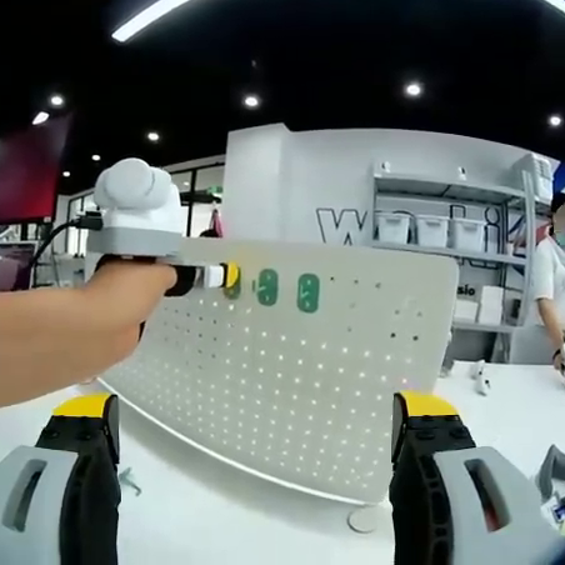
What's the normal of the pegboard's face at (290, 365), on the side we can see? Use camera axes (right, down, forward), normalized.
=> [-0.38, 0.08, -0.92]
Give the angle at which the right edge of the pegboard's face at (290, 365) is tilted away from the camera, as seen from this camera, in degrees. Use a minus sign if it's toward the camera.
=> -23
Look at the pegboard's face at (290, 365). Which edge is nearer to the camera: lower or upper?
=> The upper edge
